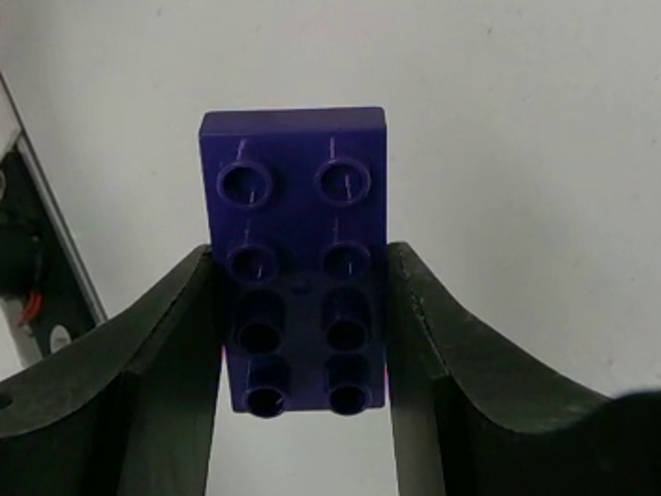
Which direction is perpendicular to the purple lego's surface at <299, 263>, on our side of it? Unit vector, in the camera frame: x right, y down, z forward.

[0.03, 0.48, -0.88]

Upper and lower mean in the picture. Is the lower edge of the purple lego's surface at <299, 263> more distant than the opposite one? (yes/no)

Yes.

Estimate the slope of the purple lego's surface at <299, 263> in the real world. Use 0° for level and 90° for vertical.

47 degrees.

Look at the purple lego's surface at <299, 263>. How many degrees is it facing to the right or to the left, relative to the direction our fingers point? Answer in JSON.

{"direction": "right", "degrees": 2}

